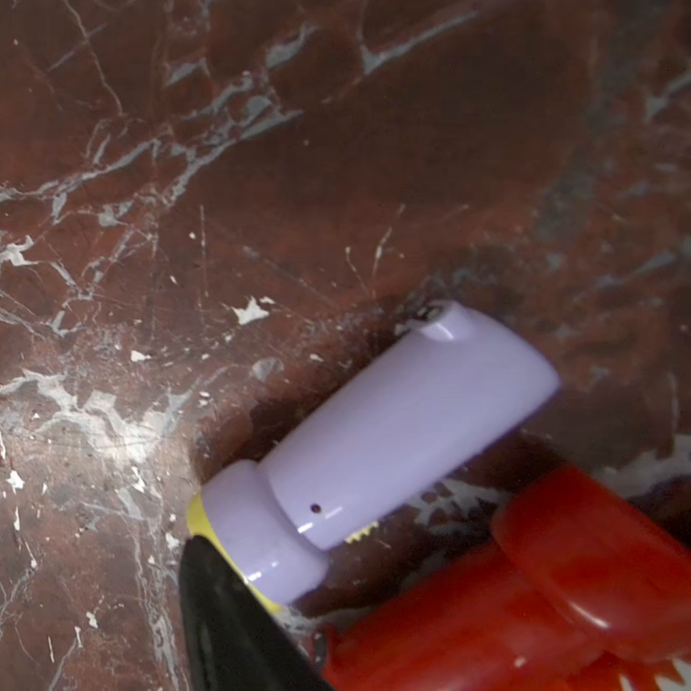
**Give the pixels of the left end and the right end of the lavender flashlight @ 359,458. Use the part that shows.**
226,560 and 519,336

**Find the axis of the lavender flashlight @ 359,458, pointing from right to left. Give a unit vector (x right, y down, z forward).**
x=-0.72, y=0.69, z=-0.08

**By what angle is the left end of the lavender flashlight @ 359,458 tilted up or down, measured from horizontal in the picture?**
37 degrees down

